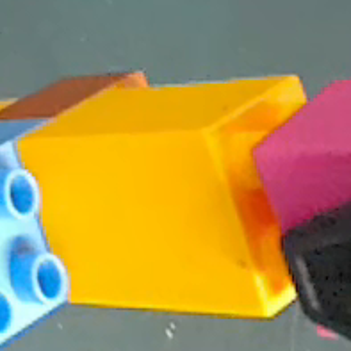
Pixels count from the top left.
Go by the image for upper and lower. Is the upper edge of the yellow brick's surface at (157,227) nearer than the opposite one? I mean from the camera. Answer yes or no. yes
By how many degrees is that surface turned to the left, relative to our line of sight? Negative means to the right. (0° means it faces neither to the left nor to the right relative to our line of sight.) 24
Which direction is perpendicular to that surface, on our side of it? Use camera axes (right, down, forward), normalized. (-0.36, 0.38, -0.85)
